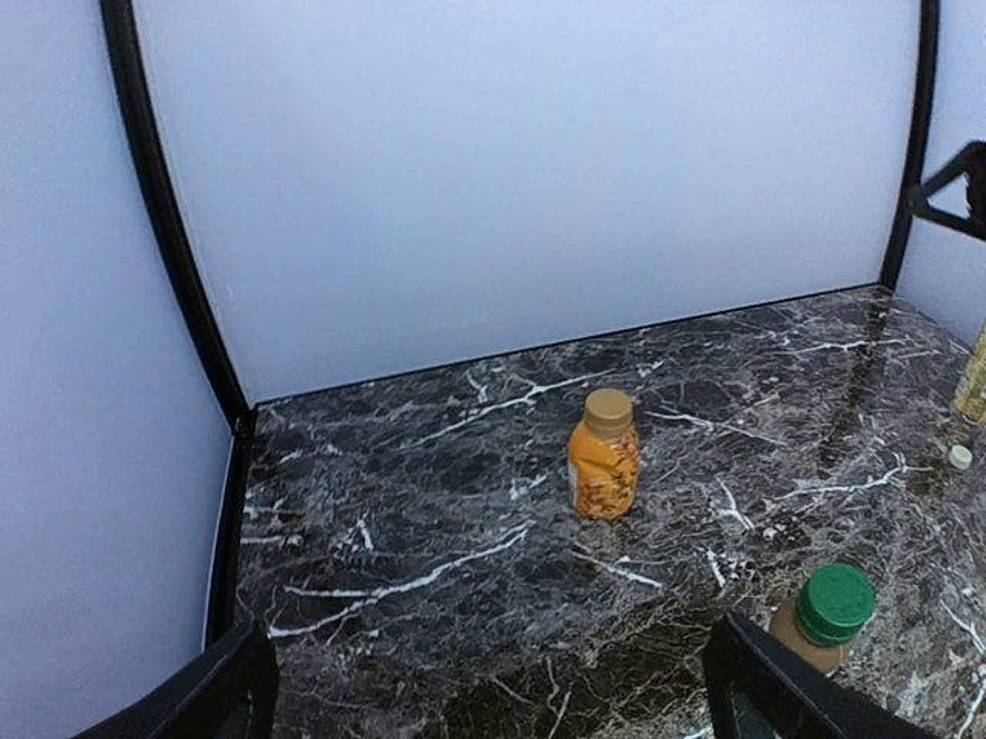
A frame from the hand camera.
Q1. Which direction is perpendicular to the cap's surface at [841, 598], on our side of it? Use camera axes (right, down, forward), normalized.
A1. (-0.11, -0.81, -0.57)

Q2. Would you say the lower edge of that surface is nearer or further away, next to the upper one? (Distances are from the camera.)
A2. Nearer.

